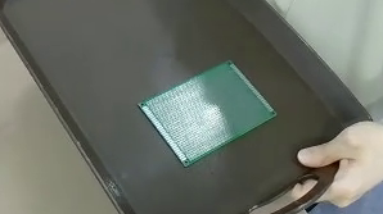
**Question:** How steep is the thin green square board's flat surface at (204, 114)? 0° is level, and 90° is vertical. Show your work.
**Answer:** Normal (right, down, forward): (0.18, -0.56, -0.81)
Up: (0.15, -0.55, -0.82)
Result: 2°

